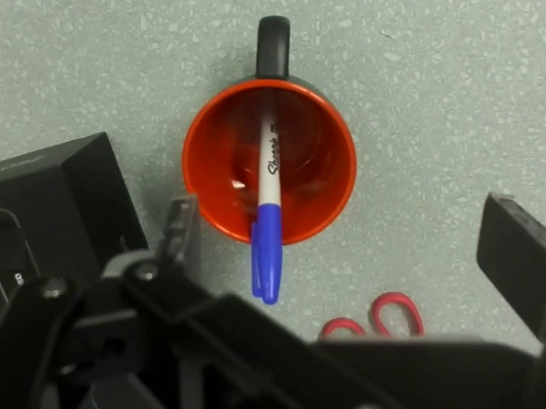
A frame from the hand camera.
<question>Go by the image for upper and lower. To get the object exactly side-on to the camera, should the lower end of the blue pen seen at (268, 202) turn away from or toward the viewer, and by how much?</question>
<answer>Turn it away from the viewer by 28 degrees.</answer>
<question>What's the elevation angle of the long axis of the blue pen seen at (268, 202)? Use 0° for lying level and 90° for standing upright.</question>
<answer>47 degrees.</answer>
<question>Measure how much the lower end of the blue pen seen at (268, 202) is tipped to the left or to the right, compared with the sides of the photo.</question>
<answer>Left by 2 degrees.</answer>
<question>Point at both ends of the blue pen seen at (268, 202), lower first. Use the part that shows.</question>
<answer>(265, 304) and (271, 104)</answer>
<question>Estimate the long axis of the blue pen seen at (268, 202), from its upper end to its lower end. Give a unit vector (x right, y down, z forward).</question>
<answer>x=-0.03, y=0.90, z=-0.45</answer>
